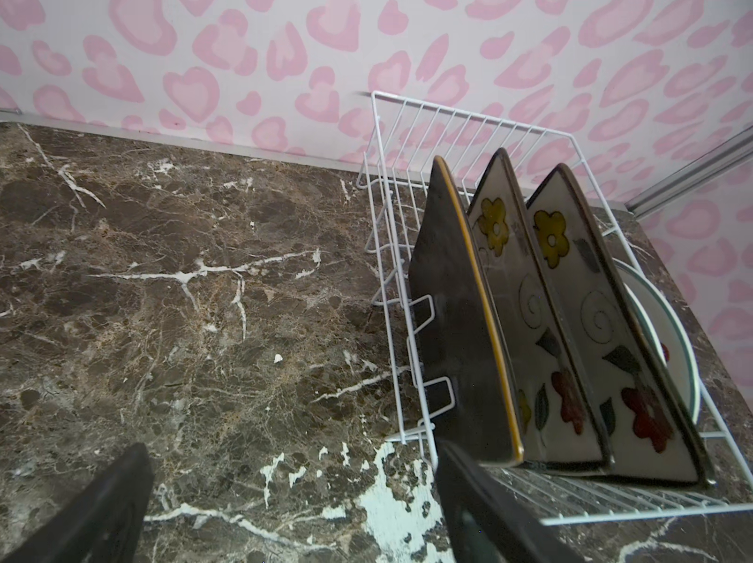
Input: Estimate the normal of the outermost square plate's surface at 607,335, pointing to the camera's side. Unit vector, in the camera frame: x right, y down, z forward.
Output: [-1.00, 0.08, -0.01]
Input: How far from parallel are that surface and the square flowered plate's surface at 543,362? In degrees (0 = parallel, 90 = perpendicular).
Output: 5°.
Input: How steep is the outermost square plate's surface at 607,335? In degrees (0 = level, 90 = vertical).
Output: 63°.
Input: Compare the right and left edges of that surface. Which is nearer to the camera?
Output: Right.
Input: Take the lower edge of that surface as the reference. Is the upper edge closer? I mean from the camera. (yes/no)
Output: Yes.
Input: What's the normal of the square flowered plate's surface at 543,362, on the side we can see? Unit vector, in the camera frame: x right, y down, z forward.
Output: [-1.00, 0.02, -0.06]
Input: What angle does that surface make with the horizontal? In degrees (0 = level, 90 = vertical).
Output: 67°.
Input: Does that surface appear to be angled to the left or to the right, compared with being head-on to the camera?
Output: Left.
